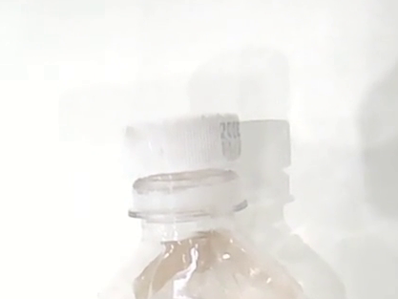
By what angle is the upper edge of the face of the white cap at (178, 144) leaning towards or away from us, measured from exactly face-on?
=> 5° towards us
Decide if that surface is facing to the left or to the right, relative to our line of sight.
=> to the left
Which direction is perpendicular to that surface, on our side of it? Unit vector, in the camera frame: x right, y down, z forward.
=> x=-0.37, y=0.08, z=-0.93
